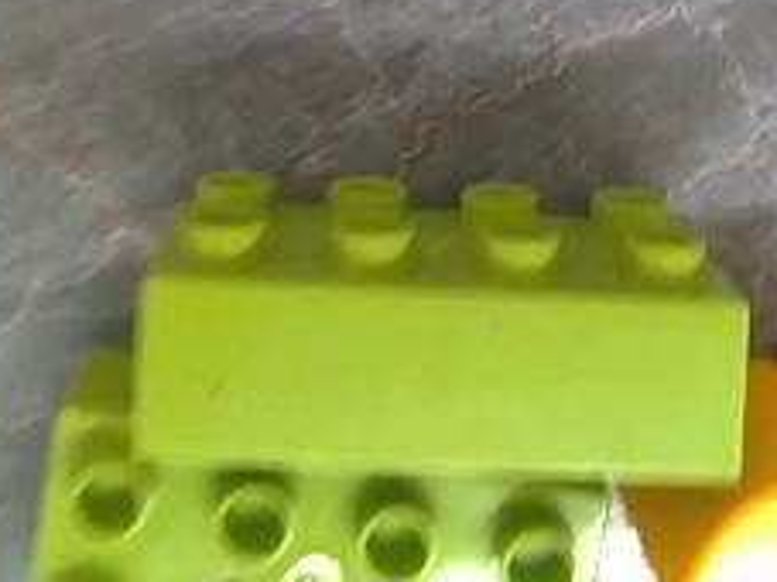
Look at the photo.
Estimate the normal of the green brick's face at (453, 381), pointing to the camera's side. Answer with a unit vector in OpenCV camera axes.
[0.02, 0.29, -0.96]

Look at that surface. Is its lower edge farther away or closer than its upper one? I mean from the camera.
farther away

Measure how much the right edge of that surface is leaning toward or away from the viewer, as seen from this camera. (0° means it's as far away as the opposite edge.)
4 degrees away from the viewer

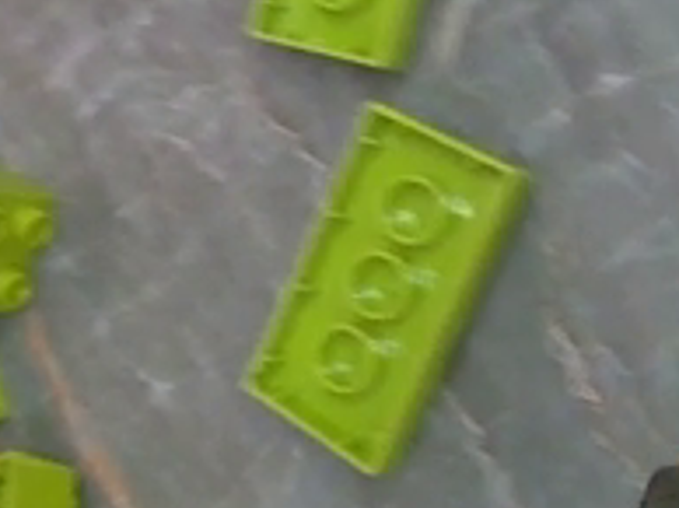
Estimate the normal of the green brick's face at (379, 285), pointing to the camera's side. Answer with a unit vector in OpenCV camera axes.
[-0.50, -0.05, -0.87]

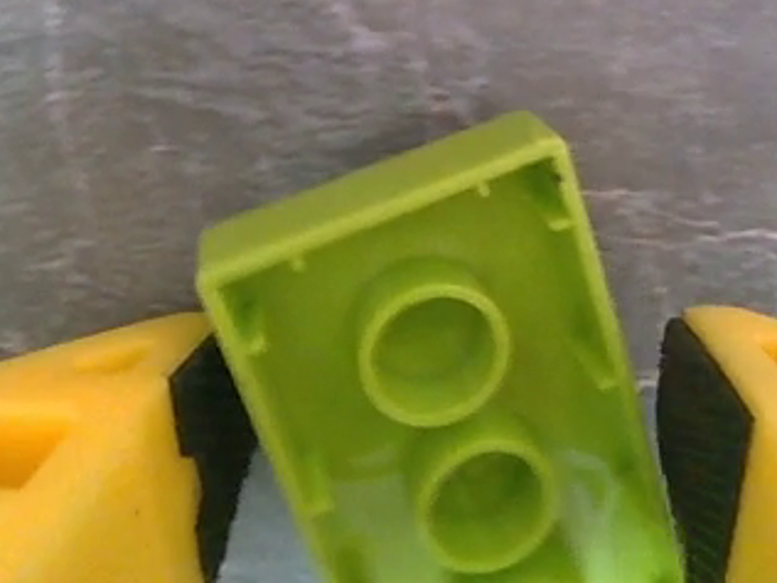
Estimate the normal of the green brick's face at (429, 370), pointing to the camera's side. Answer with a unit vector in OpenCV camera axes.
[0.15, 0.42, -0.89]

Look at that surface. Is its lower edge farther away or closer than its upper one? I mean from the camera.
farther away

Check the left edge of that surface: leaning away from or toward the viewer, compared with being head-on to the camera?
toward the viewer

